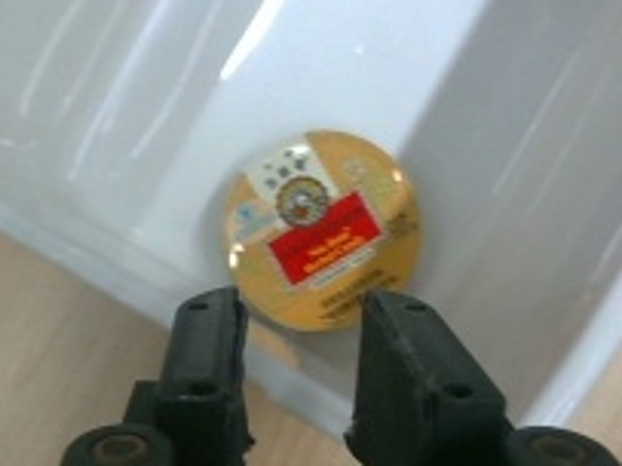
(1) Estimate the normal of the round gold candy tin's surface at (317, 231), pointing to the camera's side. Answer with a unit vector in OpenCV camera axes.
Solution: (0.02, -0.12, -0.99)
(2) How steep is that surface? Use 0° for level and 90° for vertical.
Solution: 1 degree.
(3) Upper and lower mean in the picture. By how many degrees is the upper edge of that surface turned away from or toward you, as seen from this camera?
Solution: 7 degrees away.
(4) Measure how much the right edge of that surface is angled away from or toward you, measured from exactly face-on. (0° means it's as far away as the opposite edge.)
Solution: 2 degrees away.
